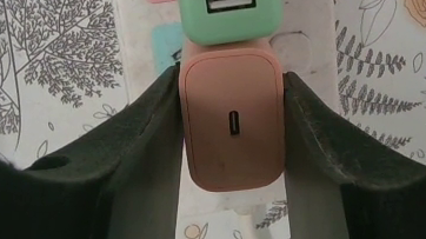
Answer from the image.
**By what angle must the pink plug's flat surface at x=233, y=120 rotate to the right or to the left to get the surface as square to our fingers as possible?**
Turn it 8° to the left.

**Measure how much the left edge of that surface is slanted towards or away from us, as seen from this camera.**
6° towards us.

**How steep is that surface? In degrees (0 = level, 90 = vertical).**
2°.

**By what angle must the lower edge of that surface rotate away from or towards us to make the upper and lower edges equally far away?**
Turn it 25° towards us.

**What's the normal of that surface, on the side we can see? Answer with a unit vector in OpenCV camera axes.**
(0.06, 0.42, -0.91)

